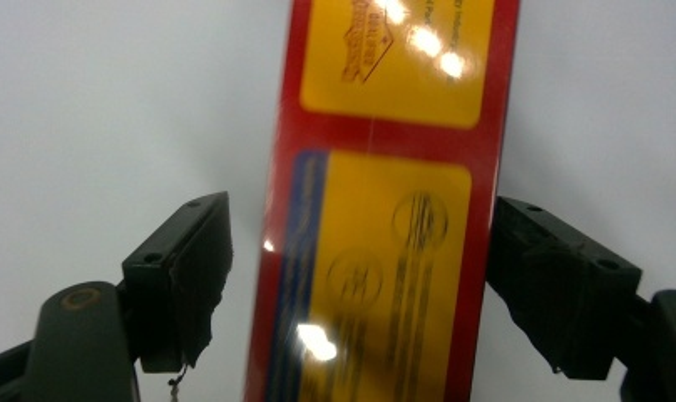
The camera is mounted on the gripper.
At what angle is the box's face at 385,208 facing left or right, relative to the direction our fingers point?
3 deg left

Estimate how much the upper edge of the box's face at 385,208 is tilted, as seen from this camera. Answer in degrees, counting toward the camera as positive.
2

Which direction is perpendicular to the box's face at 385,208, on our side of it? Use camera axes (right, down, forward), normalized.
x=0.00, y=0.02, z=-1.00

